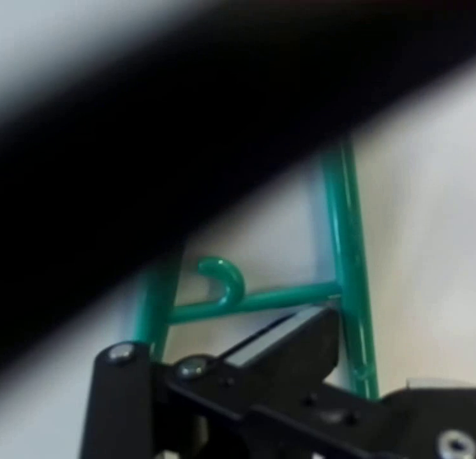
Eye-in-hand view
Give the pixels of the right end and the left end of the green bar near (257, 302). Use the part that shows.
(340, 289) and (168, 317)
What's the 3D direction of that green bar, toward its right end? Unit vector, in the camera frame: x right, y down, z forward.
[0.98, -0.15, -0.13]
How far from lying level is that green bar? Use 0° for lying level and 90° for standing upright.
0 deg.
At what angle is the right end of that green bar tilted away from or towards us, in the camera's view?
6 deg towards us.
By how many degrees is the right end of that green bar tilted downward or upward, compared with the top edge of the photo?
10 deg upward.
